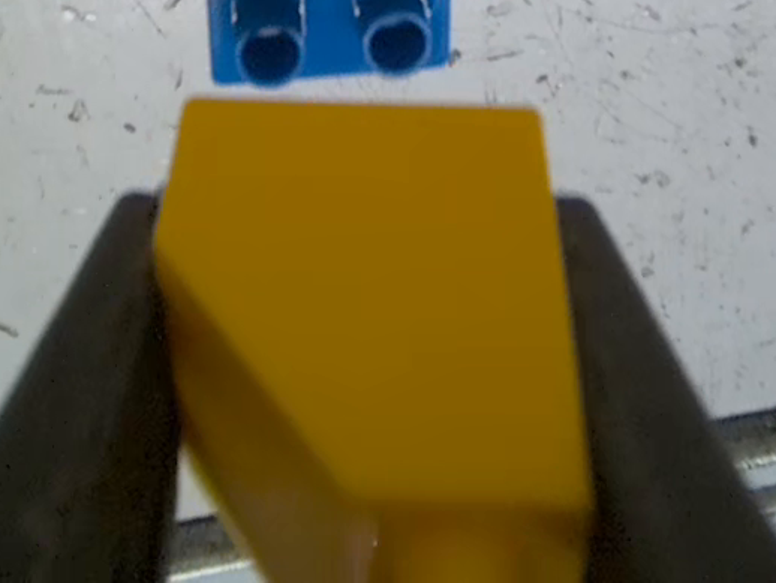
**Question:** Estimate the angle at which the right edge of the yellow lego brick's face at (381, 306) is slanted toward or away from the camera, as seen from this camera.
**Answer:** 0 deg

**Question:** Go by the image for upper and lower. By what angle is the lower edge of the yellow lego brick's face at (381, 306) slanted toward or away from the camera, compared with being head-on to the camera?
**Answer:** toward by 23 deg

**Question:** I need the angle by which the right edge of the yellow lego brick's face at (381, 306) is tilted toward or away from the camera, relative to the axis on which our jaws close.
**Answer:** toward by 1 deg

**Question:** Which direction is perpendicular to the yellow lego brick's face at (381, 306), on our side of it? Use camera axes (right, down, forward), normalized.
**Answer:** (0.01, -0.41, -0.91)

